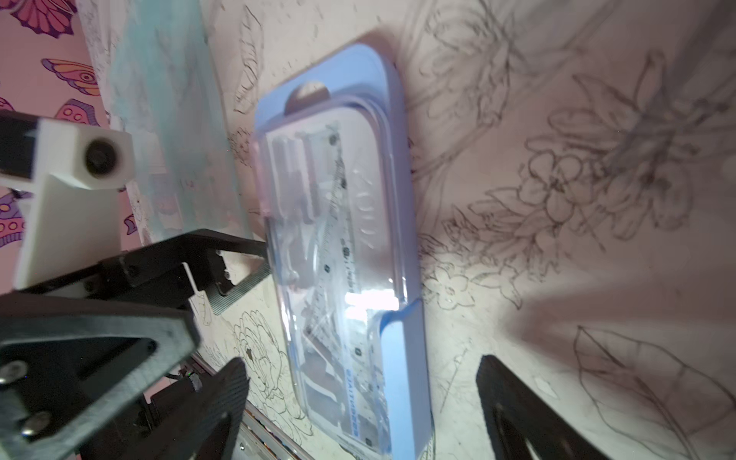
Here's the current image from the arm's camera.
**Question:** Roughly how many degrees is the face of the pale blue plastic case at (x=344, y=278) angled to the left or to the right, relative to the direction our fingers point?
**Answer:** to the left by 38°

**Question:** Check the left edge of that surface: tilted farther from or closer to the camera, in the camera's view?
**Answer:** farther from the camera

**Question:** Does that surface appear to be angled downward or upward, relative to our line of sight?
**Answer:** downward

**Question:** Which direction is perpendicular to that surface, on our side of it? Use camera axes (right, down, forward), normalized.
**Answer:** x=-0.59, y=0.21, z=-0.78

